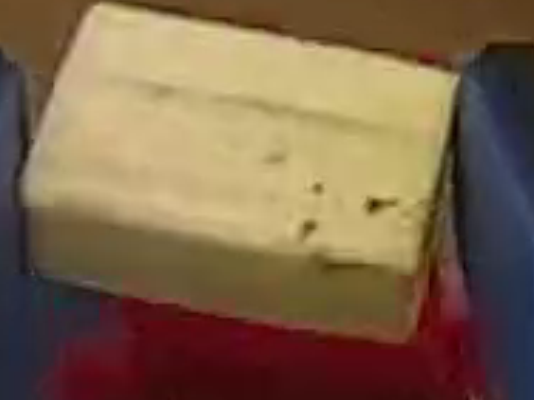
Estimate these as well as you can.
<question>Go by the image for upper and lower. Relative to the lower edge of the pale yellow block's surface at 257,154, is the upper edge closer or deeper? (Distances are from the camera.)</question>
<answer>Deeper.</answer>
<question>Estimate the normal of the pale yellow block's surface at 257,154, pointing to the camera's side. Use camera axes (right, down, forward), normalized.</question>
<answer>x=0.06, y=-0.61, z=-0.79</answer>
